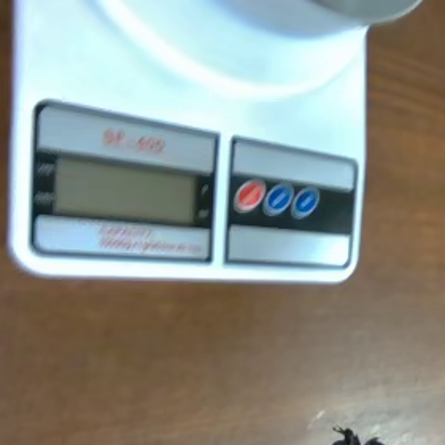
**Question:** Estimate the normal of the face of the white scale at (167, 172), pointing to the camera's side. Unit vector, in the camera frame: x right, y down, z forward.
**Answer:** x=0.36, y=-0.02, z=-0.93

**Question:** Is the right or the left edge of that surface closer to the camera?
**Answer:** the left edge

